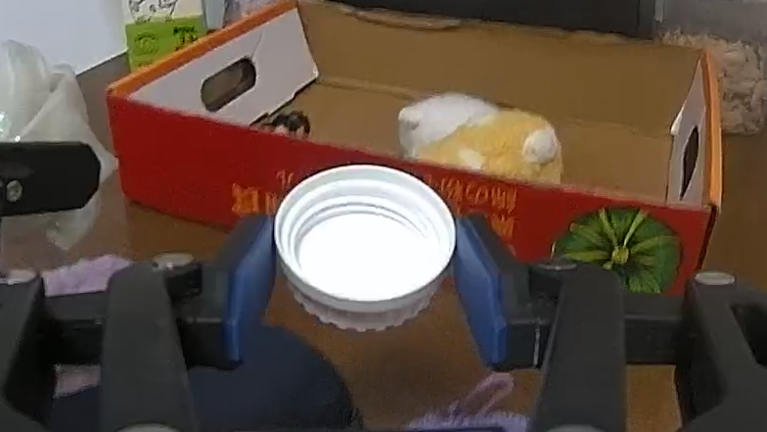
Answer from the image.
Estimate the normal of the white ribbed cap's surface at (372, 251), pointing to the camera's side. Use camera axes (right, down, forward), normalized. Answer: x=0.02, y=-0.64, z=-0.77
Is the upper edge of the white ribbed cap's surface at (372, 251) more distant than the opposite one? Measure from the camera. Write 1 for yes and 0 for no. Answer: 1
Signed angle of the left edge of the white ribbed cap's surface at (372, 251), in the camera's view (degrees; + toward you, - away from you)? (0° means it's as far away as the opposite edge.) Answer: 1
